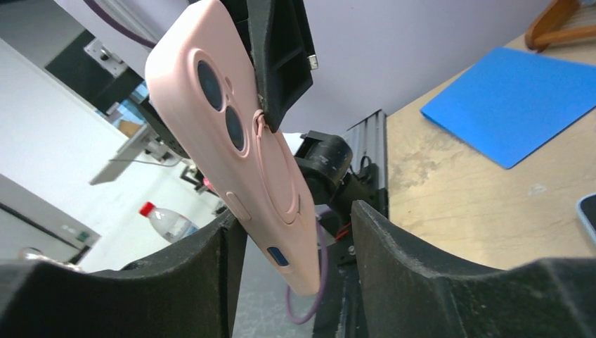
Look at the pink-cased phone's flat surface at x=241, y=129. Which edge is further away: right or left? the right edge
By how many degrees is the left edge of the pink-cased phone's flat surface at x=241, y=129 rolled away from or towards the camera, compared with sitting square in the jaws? 72° towards the camera
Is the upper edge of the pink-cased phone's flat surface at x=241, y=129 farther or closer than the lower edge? farther
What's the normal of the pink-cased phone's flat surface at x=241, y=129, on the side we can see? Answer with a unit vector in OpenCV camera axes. x=0.94, y=-0.23, z=-0.23
